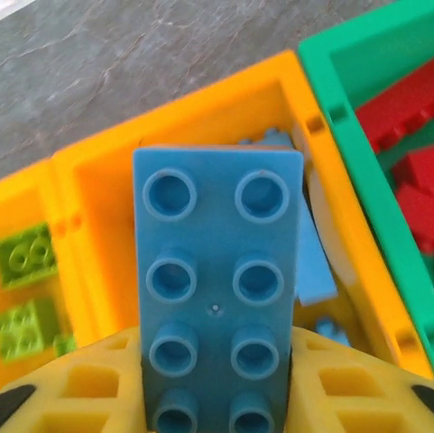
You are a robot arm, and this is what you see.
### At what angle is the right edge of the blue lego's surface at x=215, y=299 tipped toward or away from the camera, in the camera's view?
toward the camera by 3 degrees

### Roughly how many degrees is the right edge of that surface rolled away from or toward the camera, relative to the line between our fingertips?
toward the camera by 2 degrees

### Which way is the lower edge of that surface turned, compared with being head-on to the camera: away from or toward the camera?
away from the camera

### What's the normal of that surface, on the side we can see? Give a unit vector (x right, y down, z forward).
x=-0.04, y=0.21, z=-0.98

